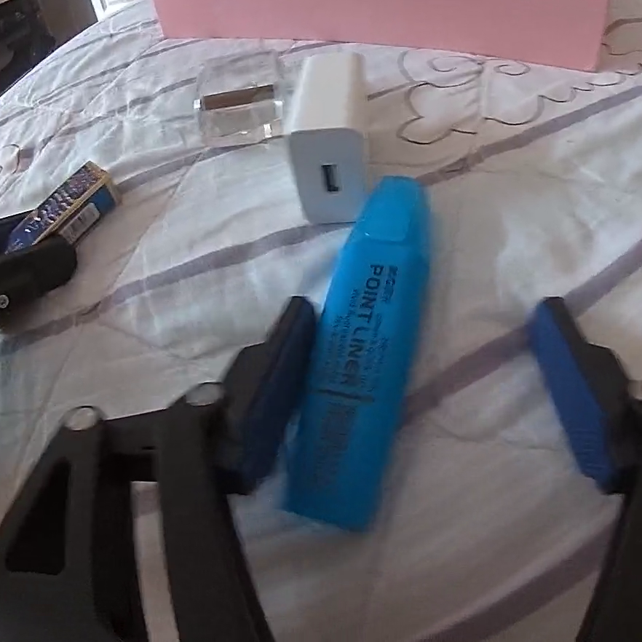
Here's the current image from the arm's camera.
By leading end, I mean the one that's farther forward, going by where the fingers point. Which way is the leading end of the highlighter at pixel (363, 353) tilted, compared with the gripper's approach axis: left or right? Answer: right
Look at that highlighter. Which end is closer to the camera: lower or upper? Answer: lower
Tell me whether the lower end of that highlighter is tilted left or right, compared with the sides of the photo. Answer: left
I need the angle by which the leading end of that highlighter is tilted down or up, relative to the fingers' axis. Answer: 32° up
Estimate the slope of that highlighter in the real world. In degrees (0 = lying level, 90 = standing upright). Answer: 2°
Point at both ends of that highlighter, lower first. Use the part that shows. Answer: (324, 525) and (406, 178)
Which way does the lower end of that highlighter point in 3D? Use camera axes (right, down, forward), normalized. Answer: (-0.27, 0.87, -0.40)
